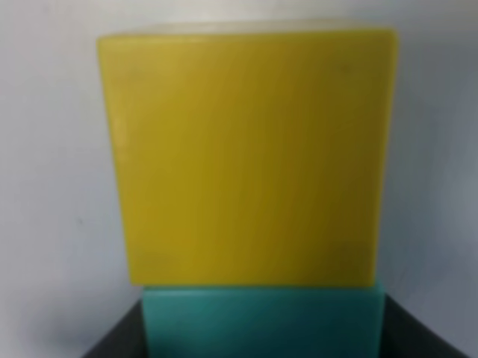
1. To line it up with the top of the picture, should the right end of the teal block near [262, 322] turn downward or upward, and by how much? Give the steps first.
Ends: right [387, 324]; left [141, 321]
Result: Turn it 1 deg up
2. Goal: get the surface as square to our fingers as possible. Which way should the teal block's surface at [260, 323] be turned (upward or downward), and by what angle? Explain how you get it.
Normal (right, down, forward): [-0.03, 0.33, -0.94]
Fingers: [-0.01, -0.38, 0.93]
Result: Turn it 3 deg down
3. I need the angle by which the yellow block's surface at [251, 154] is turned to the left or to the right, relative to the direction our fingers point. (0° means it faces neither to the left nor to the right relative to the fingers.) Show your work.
Normal (right, down, forward): [-0.01, 0.35, -0.94]
Fingers: [-0.01, -0.38, 0.93]
Result: 1 deg left
